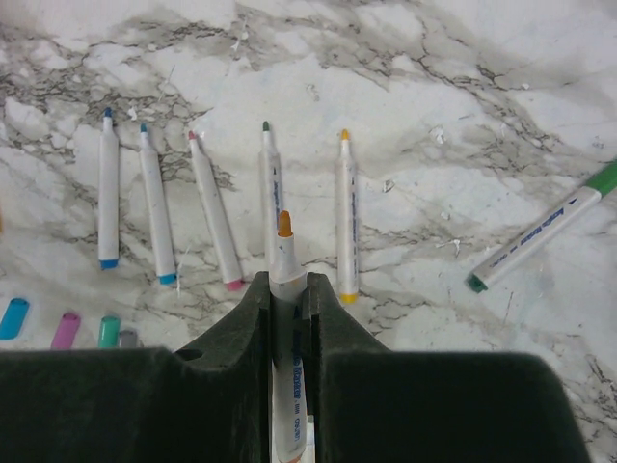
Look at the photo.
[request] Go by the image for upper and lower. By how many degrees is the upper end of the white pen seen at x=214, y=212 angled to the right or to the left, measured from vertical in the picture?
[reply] Left by 15°.
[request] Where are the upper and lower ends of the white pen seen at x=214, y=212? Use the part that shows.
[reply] x=192, y=131 and x=236, y=290
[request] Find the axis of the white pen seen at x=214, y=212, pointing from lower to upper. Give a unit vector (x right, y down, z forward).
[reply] [-0.25, -0.97, -0.06]
